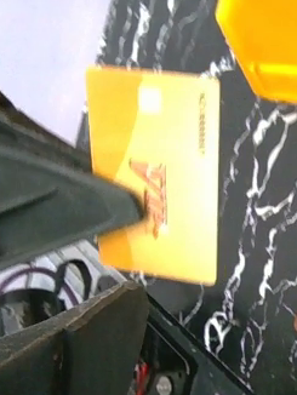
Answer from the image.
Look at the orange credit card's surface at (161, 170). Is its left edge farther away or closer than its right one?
farther away

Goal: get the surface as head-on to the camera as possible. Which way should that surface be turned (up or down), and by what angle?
turn it up by 16 deg

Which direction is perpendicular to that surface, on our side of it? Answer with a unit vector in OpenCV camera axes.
x=-0.45, y=0.29, z=-0.84

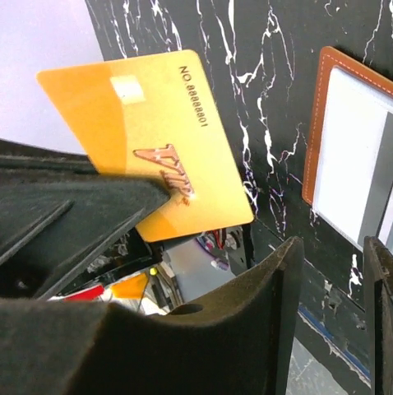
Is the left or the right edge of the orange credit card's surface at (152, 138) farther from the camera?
the left edge

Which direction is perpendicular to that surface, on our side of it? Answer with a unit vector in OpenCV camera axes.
x=-0.11, y=0.62, z=-0.78

